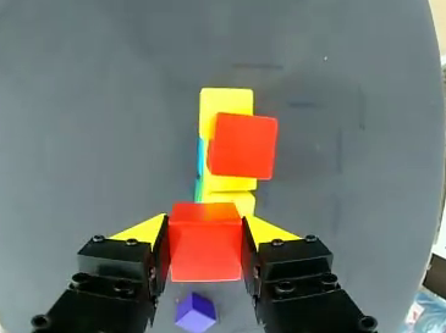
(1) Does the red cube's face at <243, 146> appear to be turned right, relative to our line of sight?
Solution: yes
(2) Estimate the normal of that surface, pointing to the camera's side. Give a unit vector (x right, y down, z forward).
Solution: [0.12, 0.13, -0.98]
